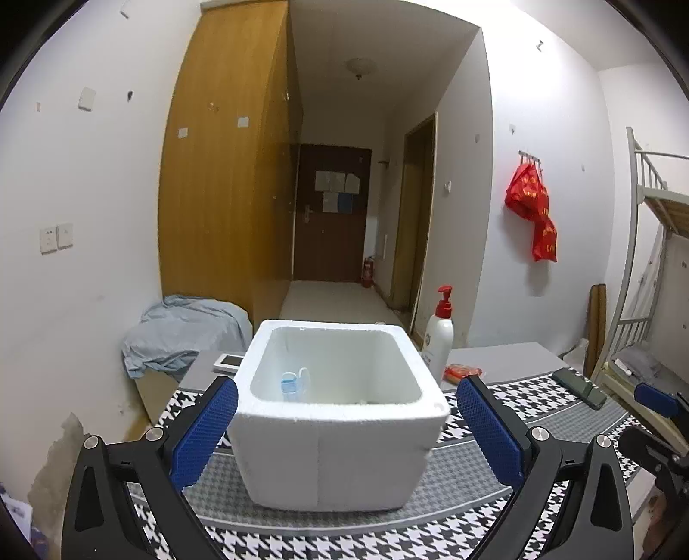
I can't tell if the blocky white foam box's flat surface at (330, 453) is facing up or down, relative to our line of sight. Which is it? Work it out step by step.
Normal (right, down, forward): [0.07, 0.25, -0.97]
Result: Down
